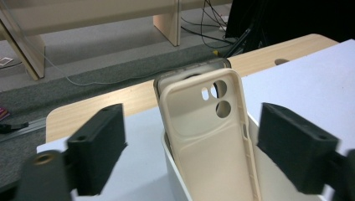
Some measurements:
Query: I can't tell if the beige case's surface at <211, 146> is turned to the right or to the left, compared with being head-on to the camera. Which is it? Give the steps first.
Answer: Normal (right, down, forward): (0.34, 0.09, -0.94)
Result: Right.
